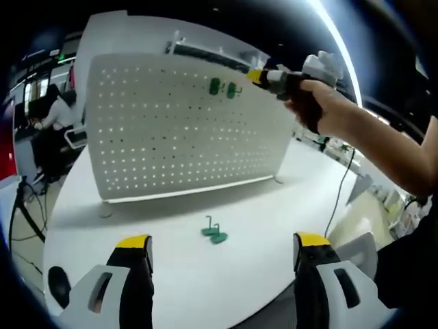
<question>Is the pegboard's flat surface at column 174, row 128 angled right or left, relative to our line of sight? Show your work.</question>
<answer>Normal (right, down, forward): (0.49, 0.49, -0.73)
Result: right</answer>
